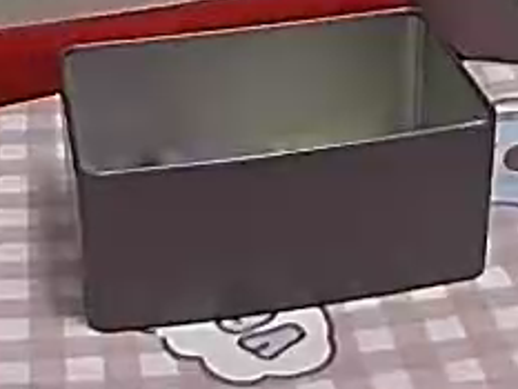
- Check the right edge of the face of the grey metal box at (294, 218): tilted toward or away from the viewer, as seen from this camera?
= Away from the viewer.
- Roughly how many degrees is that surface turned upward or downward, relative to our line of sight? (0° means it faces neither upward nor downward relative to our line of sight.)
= Downward by 35 degrees.
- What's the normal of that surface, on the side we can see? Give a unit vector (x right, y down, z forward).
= (0.20, 0.54, -0.82)
